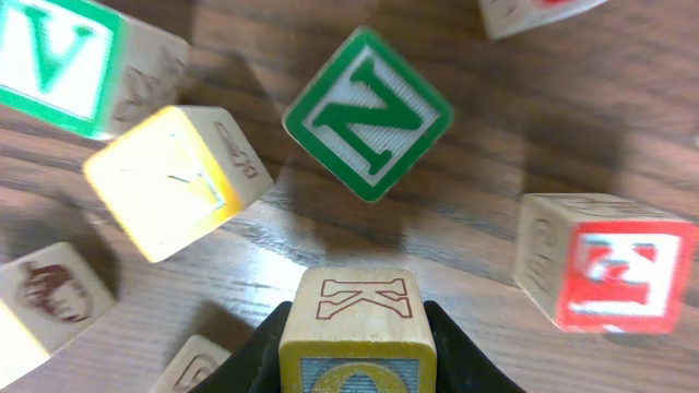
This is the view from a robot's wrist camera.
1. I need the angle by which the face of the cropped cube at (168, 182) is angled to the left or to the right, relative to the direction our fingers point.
1° left
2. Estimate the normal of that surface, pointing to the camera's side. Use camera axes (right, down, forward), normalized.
x=-0.02, y=0.23, z=-0.97
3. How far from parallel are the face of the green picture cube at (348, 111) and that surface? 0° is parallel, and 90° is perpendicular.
2°
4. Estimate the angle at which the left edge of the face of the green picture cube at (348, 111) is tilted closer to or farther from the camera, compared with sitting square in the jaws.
2° farther
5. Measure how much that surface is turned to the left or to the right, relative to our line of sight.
3° left
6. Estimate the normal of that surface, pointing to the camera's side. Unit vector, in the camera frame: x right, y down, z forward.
x=-0.05, y=0.20, z=-0.98
